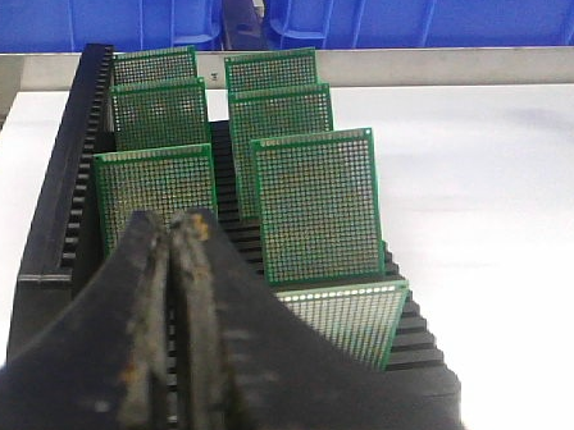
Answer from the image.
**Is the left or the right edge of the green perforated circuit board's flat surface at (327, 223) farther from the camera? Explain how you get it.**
Normal (right, down, forward): (0.15, 0.31, -0.94)
Result: right

